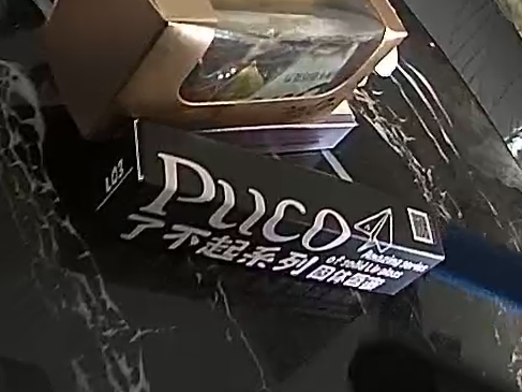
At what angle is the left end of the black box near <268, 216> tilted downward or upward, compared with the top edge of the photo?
15° upward
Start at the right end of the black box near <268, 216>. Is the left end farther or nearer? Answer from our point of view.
nearer
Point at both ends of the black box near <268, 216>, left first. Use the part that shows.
<89, 169> and <441, 263>
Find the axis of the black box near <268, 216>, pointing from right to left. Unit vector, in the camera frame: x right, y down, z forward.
[-0.78, -0.21, -0.58]
